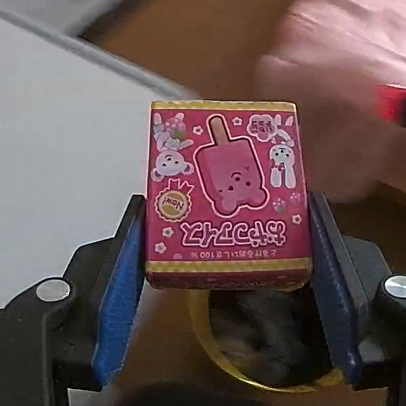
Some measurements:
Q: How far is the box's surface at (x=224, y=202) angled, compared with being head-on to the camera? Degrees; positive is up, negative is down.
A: 21
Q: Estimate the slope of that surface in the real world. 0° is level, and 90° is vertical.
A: 10 degrees
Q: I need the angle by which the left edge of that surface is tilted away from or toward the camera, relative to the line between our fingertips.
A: 1 degree toward
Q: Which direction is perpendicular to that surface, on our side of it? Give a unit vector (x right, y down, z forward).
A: (-0.01, -0.36, -0.93)
